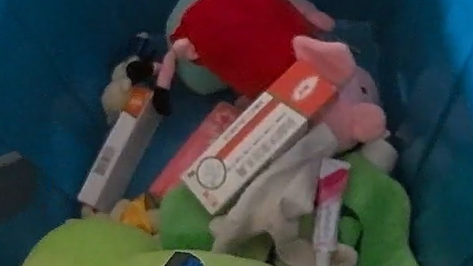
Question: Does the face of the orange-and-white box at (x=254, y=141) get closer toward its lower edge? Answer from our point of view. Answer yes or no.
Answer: Yes.

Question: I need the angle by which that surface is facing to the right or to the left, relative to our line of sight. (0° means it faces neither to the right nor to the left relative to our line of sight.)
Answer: Left by 17°.

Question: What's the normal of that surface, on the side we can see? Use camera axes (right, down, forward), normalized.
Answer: x=-0.33, y=-0.20, z=-0.92

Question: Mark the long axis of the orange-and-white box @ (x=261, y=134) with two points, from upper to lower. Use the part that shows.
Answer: (x=328, y=68) and (x=196, y=201)

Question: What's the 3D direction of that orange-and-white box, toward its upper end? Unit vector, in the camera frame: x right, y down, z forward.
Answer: x=0.70, y=-0.71, z=-0.10

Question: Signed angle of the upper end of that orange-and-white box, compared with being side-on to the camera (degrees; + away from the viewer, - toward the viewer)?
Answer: -4

